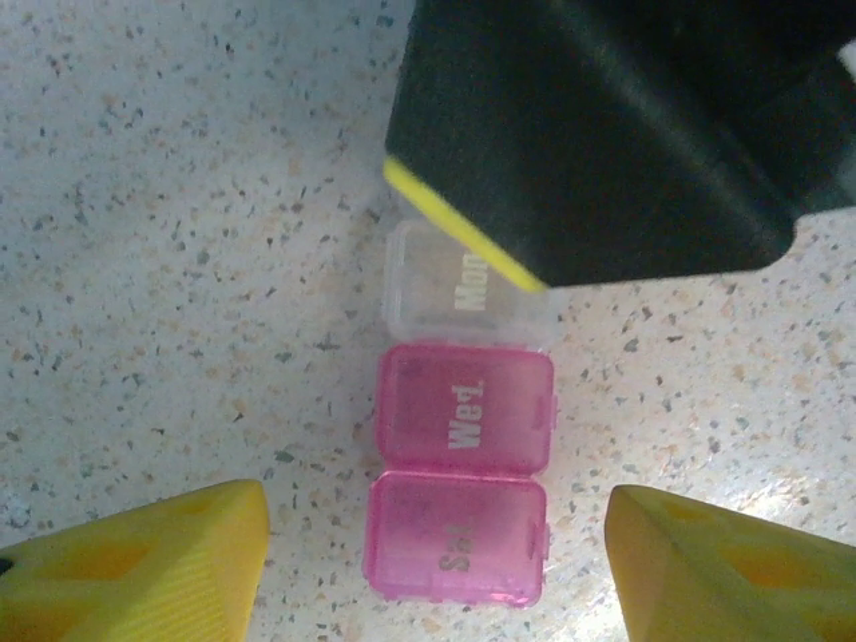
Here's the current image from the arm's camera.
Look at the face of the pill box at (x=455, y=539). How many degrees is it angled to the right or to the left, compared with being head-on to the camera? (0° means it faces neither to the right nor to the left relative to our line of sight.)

4° to the right

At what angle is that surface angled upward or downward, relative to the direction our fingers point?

32° upward

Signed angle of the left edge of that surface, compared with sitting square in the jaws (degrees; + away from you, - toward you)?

-2

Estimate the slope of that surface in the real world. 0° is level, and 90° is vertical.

1°

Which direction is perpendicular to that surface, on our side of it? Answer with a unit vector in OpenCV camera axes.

(0.02, -0.08, -1.00)

